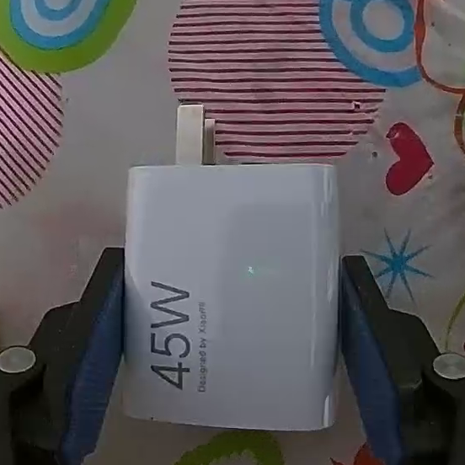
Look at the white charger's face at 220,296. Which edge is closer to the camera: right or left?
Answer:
right
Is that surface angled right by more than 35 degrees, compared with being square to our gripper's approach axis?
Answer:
no
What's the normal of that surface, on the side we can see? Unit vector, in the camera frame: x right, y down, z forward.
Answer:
x=-0.18, y=-0.07, z=-0.98
